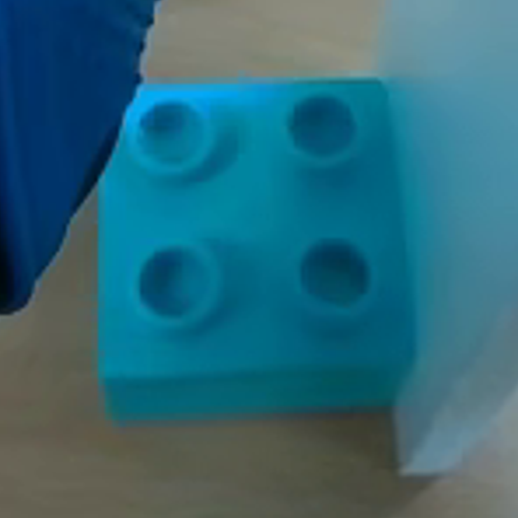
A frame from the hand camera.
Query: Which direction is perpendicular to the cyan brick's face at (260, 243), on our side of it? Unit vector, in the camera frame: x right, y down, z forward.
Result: x=0.02, y=-0.25, z=-0.97
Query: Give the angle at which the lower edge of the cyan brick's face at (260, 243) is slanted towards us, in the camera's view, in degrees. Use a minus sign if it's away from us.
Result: 15
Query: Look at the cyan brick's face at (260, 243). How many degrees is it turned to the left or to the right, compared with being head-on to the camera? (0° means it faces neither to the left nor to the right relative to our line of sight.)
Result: 1 degree to the right
